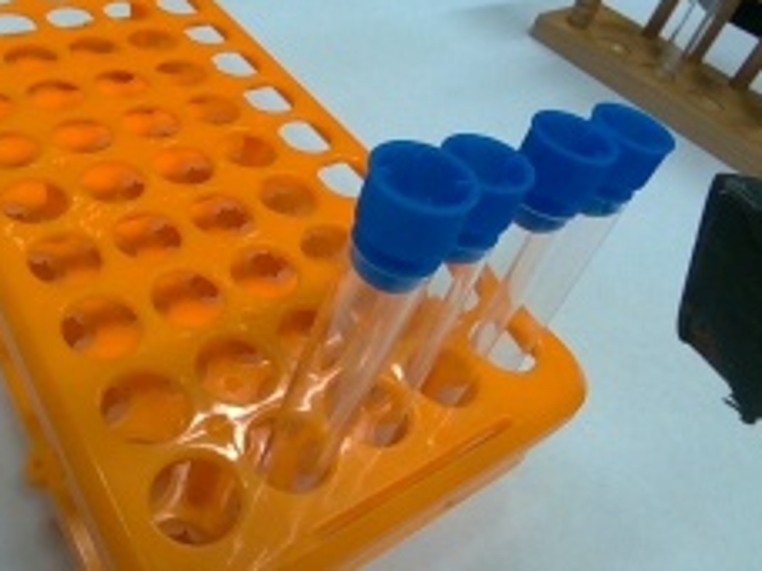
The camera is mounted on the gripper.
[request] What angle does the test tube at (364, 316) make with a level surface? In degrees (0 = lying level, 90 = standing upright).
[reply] 86°.
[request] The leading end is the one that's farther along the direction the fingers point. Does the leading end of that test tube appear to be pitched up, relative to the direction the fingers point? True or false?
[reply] False.
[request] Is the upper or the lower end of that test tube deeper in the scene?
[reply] Lower.
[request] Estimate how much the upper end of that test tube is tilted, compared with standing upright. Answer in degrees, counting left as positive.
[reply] -1
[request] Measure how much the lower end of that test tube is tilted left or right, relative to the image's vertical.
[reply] Left by 25°.
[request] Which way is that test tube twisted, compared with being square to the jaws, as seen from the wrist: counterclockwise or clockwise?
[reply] Clockwise.
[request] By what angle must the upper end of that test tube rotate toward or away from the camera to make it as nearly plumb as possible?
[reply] Turn it away from the camera by 4°.
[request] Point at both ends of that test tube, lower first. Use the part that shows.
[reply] (283, 490) and (441, 150)
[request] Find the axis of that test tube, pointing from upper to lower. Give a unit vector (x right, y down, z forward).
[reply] x=-0.29, y=0.60, z=0.74
